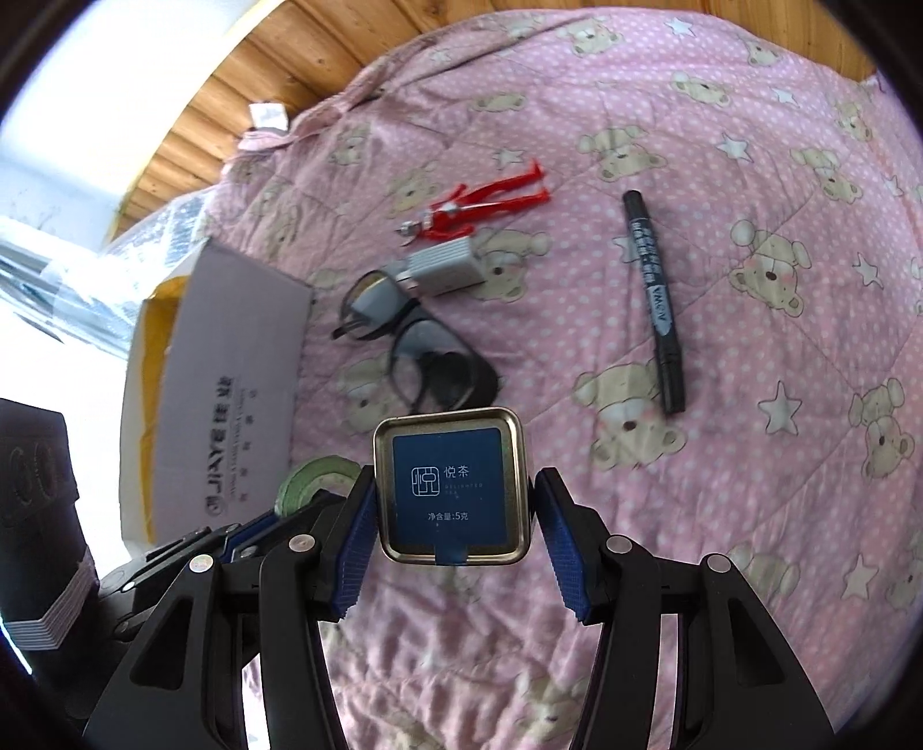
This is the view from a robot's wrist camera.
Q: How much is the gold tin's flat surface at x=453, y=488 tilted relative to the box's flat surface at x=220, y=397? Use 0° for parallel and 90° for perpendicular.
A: 80 deg.
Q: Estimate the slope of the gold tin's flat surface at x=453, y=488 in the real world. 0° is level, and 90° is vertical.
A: 11 deg.
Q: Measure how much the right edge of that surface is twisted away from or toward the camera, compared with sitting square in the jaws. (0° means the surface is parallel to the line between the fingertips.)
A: Toward the camera by 17 deg.
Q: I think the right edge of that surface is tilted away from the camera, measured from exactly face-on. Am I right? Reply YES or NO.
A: NO
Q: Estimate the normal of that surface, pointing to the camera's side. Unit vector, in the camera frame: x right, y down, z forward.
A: [-0.27, -0.21, -0.94]
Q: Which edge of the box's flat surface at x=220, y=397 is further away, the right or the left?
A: The right edge.
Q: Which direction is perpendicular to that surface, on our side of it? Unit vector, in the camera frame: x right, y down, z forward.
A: [0.90, -0.02, -0.44]
